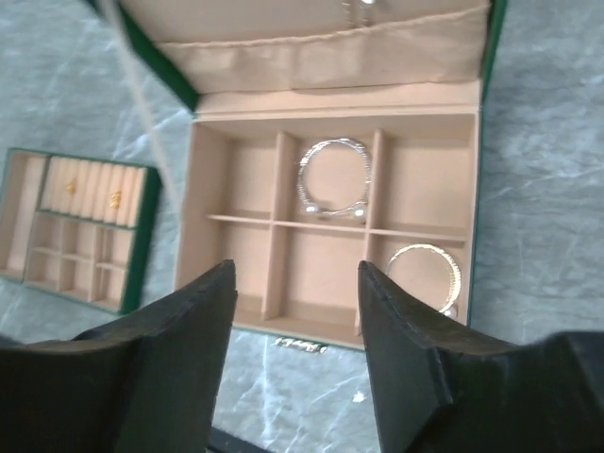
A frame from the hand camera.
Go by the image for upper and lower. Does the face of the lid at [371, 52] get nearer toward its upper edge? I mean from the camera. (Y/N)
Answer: Y
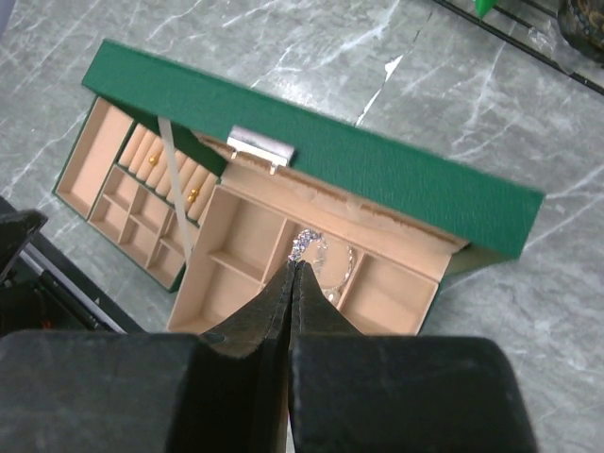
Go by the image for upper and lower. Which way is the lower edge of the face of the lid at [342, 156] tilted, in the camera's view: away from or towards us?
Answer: Towards
